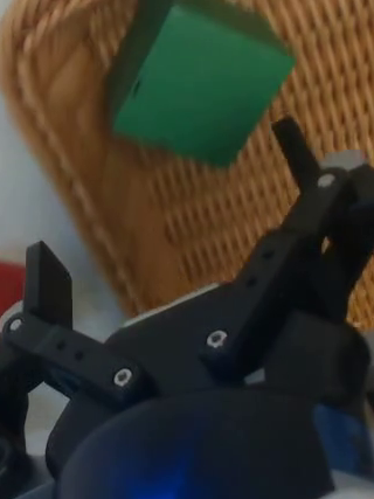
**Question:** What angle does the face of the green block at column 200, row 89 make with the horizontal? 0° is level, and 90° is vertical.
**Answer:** 7 degrees.

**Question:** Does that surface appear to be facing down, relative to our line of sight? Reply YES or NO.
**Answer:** YES

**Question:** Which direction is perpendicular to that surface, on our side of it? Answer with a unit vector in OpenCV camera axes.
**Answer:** x=0.08, y=0.70, z=-0.71

